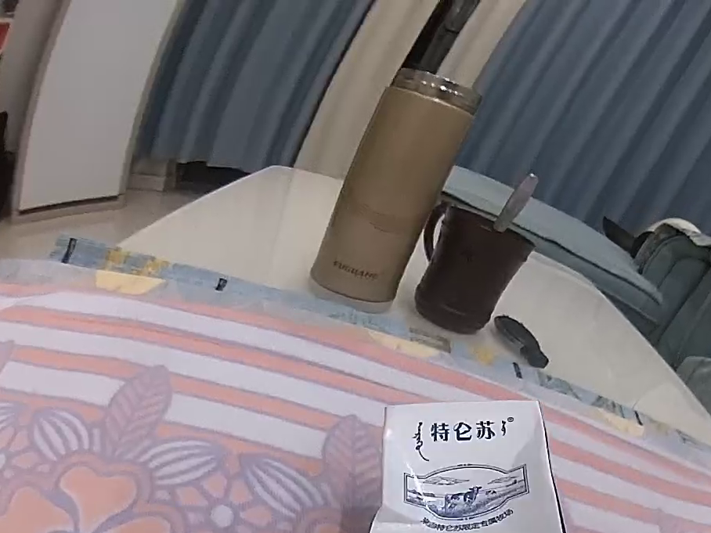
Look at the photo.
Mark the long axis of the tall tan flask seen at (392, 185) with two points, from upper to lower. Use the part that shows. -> (444, 78) and (346, 297)
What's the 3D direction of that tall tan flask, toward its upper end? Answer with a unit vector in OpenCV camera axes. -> x=0.31, y=-0.90, z=-0.32
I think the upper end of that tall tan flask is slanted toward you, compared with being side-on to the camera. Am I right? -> Yes
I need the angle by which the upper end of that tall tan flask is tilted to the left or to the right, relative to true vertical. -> Right by 1°
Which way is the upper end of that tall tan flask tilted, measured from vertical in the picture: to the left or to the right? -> Right
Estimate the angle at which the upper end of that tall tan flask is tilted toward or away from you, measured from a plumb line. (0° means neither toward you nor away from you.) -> Toward by 2°
